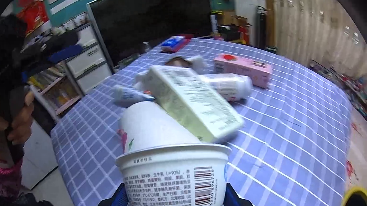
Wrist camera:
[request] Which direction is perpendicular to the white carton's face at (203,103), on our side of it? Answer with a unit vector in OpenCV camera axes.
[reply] x=0.41, y=-0.68, z=-0.61
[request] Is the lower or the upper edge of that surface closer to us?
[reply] Lower
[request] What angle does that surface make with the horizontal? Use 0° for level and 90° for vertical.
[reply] 33°
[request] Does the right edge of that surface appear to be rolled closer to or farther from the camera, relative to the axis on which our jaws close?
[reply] Farther
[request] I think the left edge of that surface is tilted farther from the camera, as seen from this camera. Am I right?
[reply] No
